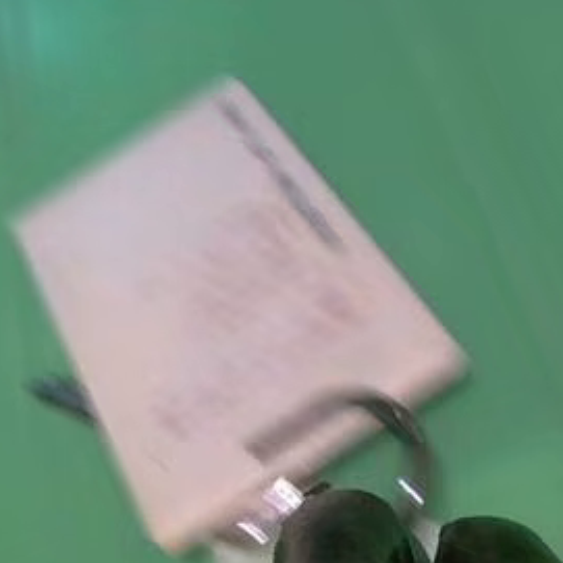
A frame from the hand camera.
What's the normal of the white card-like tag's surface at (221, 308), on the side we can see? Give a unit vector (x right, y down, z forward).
[-0.34, -0.54, -0.77]
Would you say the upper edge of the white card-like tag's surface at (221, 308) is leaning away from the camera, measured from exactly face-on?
Yes
